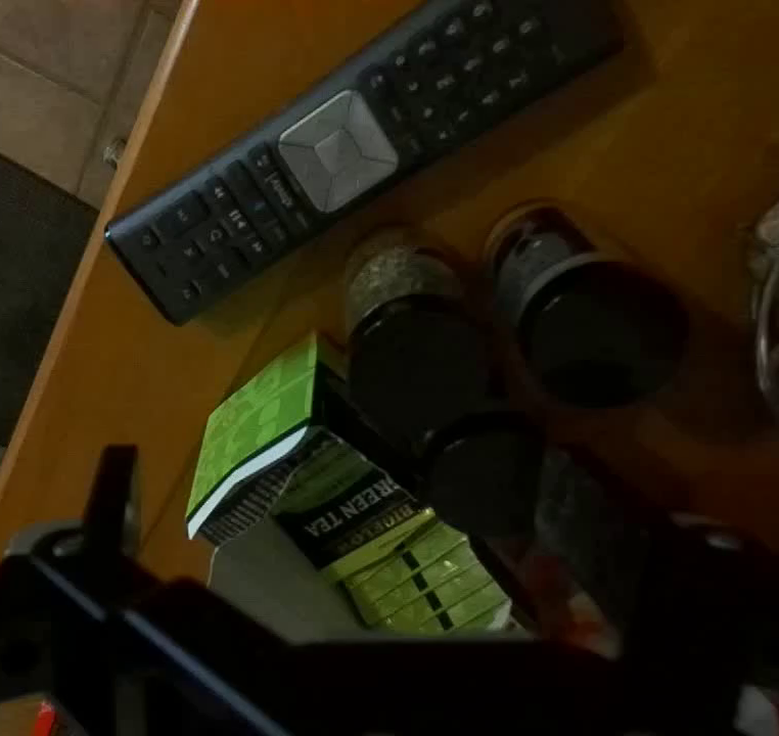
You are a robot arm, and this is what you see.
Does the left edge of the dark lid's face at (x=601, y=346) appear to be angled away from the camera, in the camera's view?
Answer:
no
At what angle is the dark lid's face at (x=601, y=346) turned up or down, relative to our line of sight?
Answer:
27° down
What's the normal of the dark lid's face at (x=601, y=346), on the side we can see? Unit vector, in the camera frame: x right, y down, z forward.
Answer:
x=0.08, y=0.45, z=-0.89
